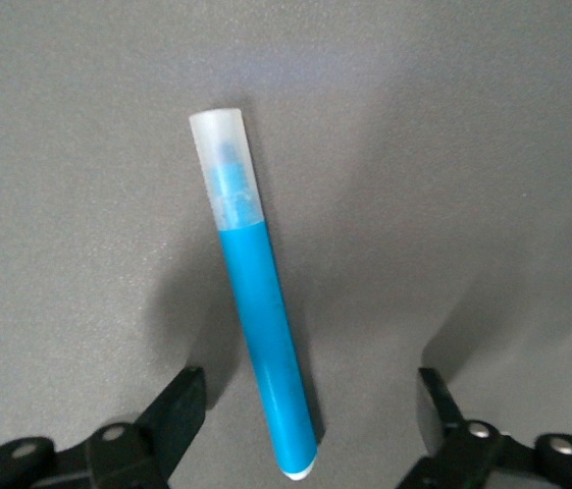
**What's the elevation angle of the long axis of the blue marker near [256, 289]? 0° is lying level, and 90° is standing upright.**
2°

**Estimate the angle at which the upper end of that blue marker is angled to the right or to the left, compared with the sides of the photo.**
13° to the left

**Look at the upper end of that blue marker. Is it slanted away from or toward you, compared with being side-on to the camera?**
toward me

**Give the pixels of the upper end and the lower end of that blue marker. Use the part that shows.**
[214, 110] and [302, 478]

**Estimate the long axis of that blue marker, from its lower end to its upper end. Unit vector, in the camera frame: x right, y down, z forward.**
x=-0.20, y=-0.96, z=-0.20

